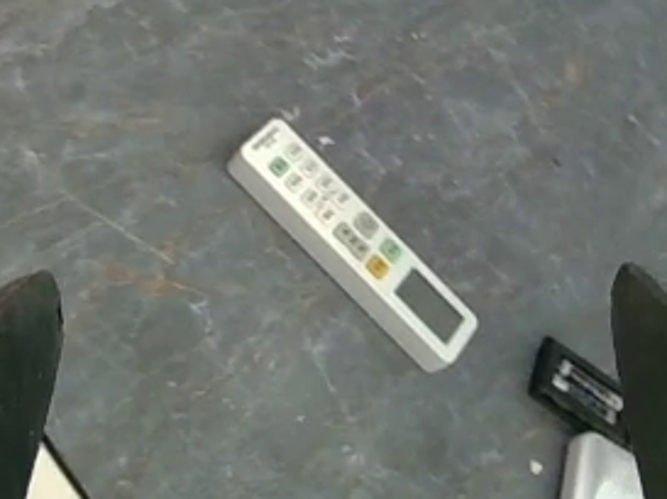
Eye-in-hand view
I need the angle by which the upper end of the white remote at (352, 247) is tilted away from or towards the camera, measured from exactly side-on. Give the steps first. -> Ends: upper (248, 141); lower (458, 355)
Axis, lower to upper (right, down, forward): [-0.70, -0.71, -0.09]
Result: Towards by 6°.
